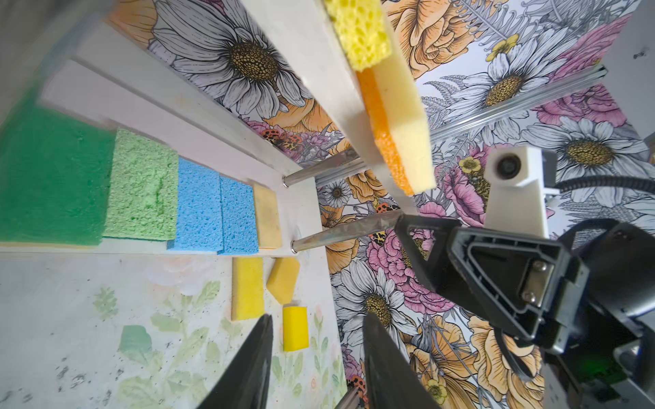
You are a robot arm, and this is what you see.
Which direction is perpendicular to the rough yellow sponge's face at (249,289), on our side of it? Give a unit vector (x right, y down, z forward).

(0.87, -0.29, -0.39)

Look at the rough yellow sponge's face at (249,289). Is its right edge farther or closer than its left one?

Farther.

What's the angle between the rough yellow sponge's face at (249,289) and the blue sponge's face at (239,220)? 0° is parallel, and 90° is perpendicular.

3°.

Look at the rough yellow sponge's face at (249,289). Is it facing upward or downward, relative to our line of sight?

Upward.

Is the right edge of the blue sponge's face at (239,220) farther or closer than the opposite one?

Farther.

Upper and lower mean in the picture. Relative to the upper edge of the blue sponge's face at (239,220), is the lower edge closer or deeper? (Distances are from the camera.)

Closer.

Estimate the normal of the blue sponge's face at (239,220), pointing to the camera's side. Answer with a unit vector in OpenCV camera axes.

(0.90, -0.27, -0.34)

